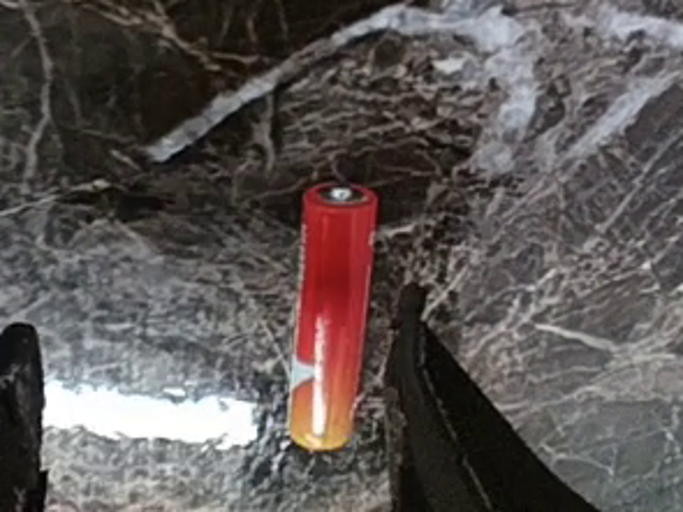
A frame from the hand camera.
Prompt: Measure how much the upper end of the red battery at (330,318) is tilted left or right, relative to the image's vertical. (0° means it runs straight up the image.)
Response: right by 5 degrees

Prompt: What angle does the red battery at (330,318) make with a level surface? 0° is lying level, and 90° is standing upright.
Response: 0 degrees

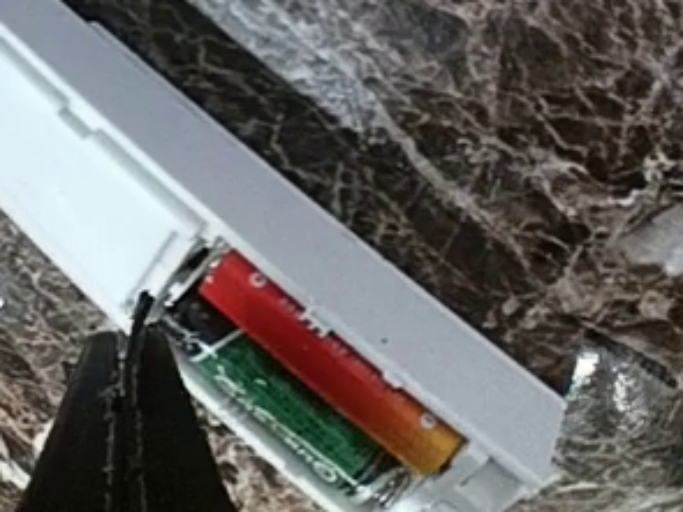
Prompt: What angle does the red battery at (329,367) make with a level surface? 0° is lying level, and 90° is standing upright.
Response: 1 degree

